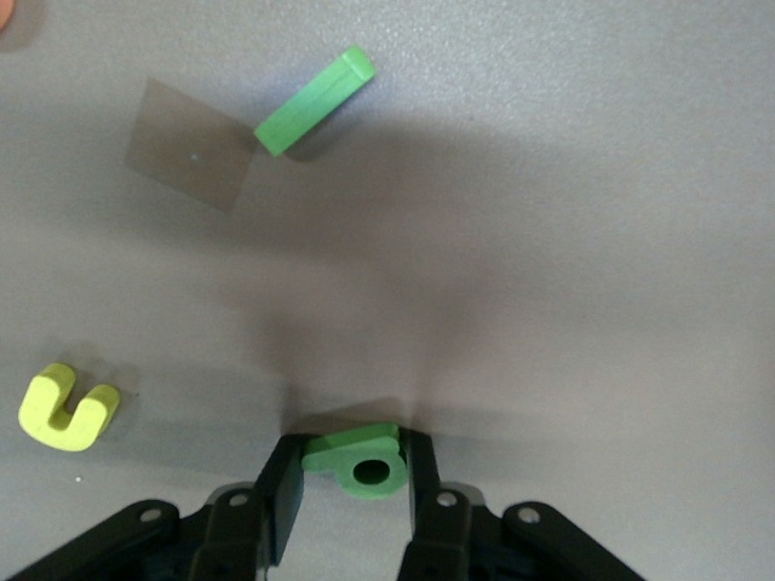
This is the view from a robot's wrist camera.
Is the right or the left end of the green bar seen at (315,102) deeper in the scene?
Left
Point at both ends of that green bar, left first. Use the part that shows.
(264,146) and (367,57)
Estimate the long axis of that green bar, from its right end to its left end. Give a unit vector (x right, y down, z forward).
x=-0.79, y=0.55, z=0.26
